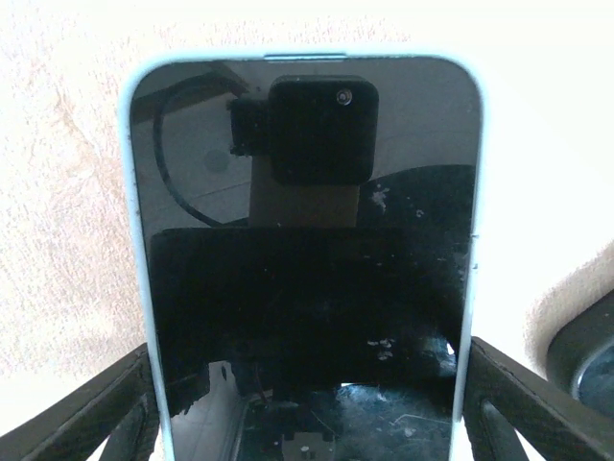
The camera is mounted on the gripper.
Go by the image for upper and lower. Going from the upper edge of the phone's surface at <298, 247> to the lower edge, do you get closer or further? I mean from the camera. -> further
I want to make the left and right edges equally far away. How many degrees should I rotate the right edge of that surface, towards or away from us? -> turn it 1 deg away from us
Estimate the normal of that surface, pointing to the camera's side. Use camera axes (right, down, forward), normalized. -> x=0.01, y=0.23, z=-0.97
